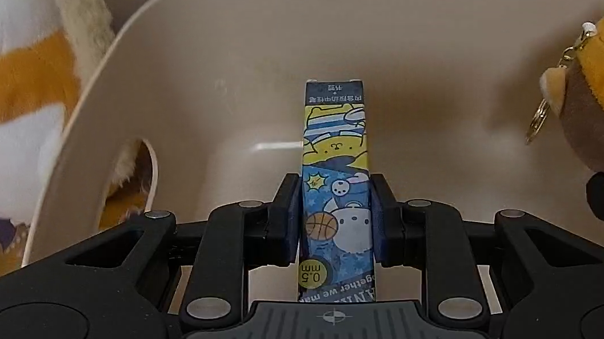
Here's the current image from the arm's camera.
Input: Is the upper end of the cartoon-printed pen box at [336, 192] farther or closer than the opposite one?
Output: Farther
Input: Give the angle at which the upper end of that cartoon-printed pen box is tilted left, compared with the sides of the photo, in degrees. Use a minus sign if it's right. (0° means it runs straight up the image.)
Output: 1
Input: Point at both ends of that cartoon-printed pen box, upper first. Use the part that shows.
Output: [334, 80] and [338, 302]
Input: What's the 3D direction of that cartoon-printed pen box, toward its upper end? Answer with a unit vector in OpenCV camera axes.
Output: x=0.04, y=-0.86, z=0.52
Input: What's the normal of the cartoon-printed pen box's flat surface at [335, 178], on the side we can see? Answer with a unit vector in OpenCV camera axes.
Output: x=-0.11, y=-0.53, z=-0.84
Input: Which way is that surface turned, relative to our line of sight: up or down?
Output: Up
